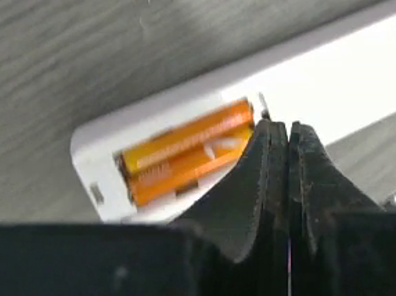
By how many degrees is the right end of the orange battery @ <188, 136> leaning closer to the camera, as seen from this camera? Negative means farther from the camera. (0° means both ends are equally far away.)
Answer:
-1
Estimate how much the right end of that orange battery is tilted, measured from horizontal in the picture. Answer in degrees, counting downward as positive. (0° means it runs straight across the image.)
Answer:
-24
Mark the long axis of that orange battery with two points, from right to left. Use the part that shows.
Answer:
<251, 108> and <122, 165>
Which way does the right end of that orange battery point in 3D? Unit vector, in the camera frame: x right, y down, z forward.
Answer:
(0.91, -0.41, 0.02)
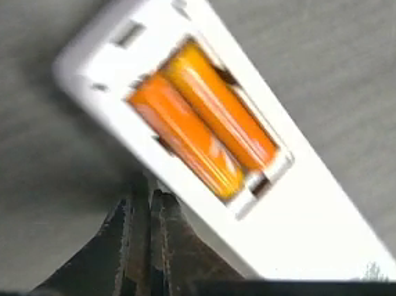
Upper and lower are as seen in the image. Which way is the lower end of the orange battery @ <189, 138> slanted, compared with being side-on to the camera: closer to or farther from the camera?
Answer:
Farther from the camera
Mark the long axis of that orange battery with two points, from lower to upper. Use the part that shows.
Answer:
<237, 192> and <141, 84>
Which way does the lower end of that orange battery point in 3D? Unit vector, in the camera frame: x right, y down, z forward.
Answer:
(0.55, 0.62, 0.57)
